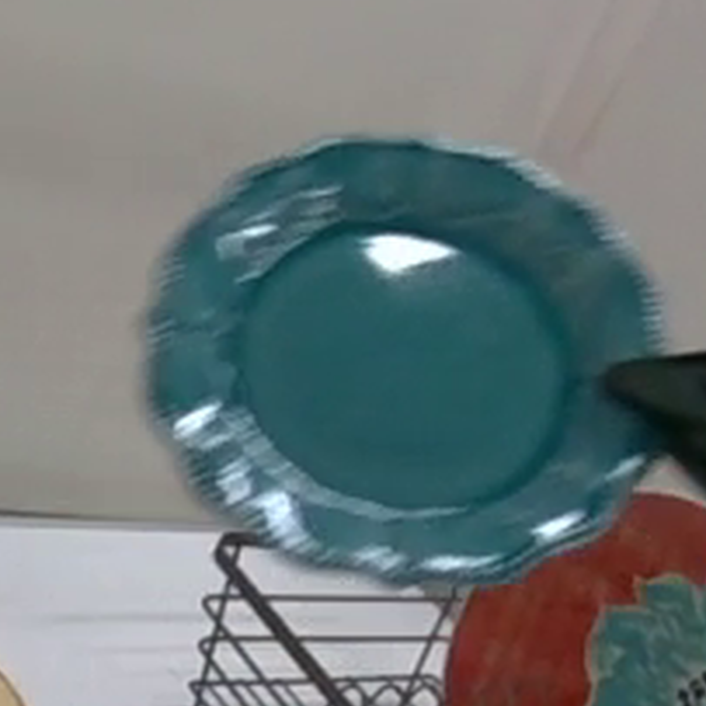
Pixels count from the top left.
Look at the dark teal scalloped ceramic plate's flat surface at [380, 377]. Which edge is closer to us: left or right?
left

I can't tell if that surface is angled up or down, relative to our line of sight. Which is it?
up

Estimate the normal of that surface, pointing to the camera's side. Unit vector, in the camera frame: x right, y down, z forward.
(0.20, -0.49, -0.85)

